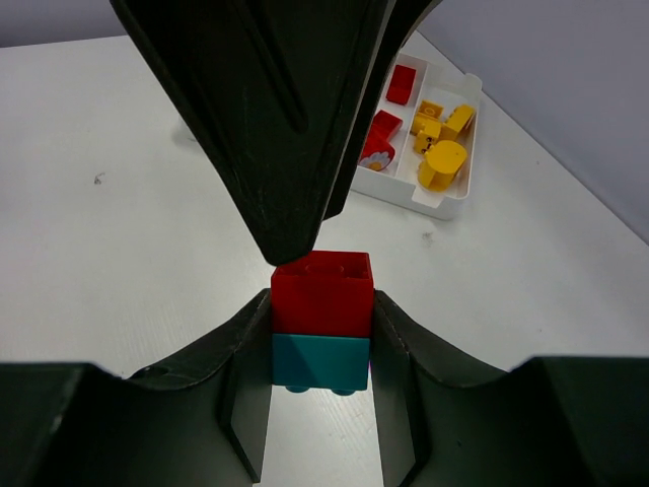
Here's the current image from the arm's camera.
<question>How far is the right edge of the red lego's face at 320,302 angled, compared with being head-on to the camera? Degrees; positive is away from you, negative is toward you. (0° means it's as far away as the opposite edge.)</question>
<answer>-3</answer>
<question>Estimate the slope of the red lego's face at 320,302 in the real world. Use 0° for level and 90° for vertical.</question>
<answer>49 degrees.</answer>
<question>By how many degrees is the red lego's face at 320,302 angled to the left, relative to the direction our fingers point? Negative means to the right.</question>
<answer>2</answer>
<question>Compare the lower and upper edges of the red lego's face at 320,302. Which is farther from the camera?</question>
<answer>The lower edge.</answer>
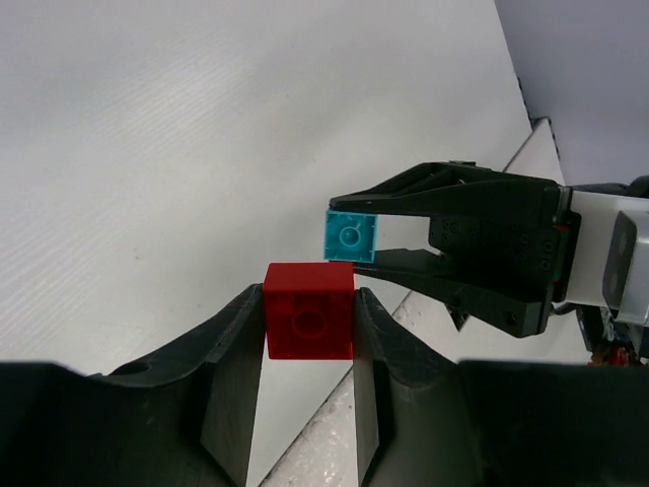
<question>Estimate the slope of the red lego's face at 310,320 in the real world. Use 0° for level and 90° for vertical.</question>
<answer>41 degrees.</answer>
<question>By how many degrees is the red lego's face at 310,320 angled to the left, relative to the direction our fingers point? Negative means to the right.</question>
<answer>1</answer>
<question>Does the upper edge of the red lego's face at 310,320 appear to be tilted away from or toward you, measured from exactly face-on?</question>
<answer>Toward me.</answer>
